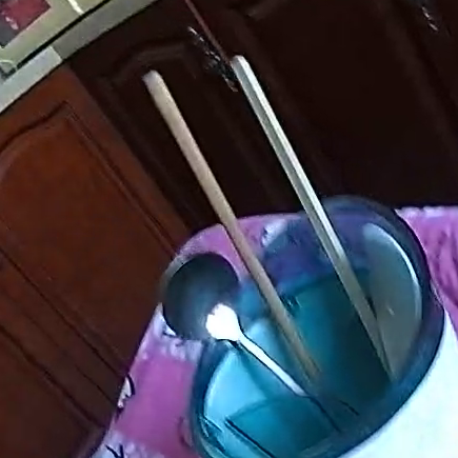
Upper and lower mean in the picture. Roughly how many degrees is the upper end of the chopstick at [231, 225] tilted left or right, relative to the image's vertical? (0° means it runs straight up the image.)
left by 28°

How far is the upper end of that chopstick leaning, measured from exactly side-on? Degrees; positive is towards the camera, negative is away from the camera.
0

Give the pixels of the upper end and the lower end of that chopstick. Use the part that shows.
[149, 71] and [315, 379]

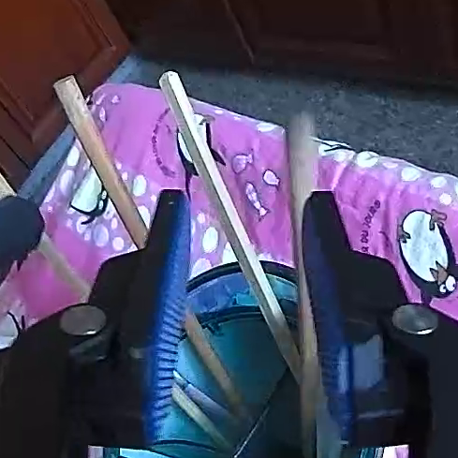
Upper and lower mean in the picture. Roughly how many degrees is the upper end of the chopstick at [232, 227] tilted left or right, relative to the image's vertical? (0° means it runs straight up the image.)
left by 24°

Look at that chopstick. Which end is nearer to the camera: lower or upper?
upper

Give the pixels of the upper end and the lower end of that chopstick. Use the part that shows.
[165, 72] and [303, 379]

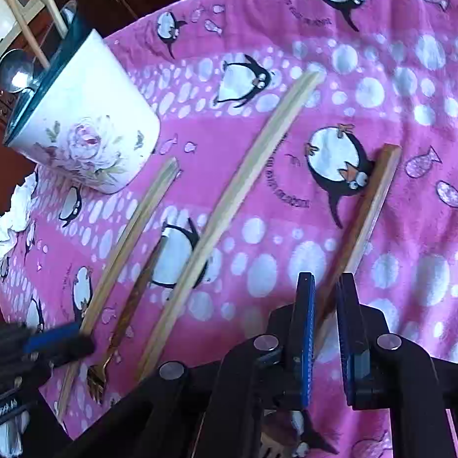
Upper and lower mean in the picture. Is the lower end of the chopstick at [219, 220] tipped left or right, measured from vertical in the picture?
left

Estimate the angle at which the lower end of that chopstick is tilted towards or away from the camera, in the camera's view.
towards by 5°

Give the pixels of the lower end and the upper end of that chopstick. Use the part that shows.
[140, 381] and [316, 68]

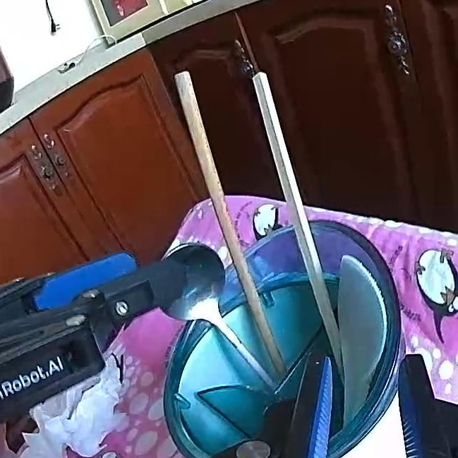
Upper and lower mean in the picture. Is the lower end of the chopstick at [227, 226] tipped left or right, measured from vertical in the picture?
right

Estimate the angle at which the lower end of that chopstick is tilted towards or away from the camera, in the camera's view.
away by 6°

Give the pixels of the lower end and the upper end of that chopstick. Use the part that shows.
[283, 379] and [181, 72]

